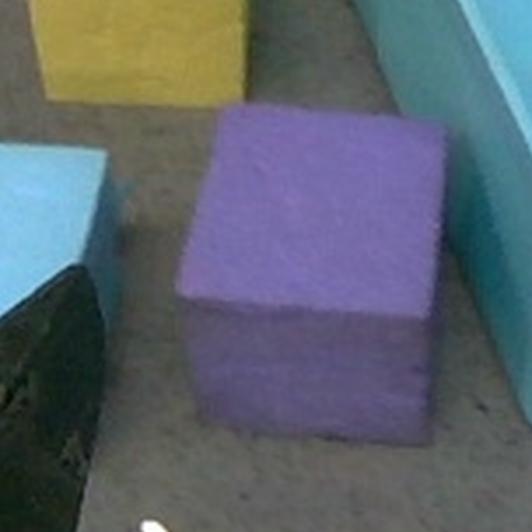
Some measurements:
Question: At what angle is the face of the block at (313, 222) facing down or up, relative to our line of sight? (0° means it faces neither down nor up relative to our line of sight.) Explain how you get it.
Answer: Normal (right, down, forward): [-0.05, -0.54, -0.84]
Result: 34 degrees up

